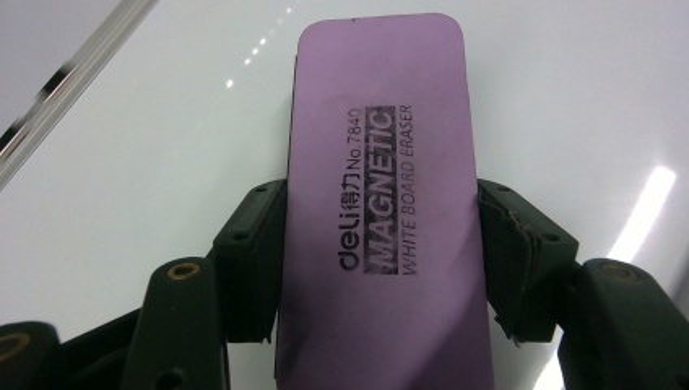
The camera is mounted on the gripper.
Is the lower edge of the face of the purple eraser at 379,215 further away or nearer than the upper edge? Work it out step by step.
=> Normal (right, down, forward): (-0.09, -0.28, -0.96)
Result: nearer
